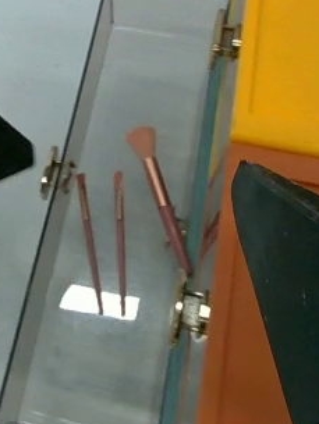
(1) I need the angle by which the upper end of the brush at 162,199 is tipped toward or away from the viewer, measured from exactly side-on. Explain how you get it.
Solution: Ends: upper 138,127; lower 187,274
Axis, lower to upper (right, down, forward): x=-0.30, y=-0.95, z=0.11
Result: away by 8°
